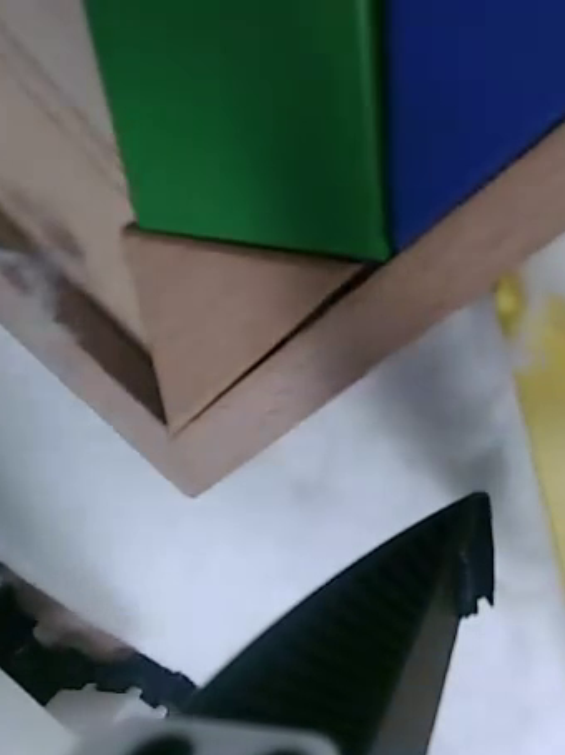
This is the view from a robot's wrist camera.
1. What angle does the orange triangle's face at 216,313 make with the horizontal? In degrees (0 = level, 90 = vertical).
2 degrees
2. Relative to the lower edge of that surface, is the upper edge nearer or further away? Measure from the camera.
Nearer
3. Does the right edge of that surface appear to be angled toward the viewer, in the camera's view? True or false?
True
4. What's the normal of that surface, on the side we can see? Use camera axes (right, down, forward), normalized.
x=-0.52, y=0.50, z=-0.70
